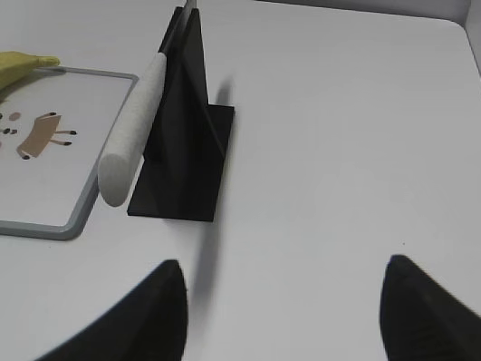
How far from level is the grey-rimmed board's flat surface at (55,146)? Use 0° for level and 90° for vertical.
0 deg

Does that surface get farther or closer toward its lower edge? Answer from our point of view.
closer

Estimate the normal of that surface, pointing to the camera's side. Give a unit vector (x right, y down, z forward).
x=-0.01, y=-0.63, z=-0.77

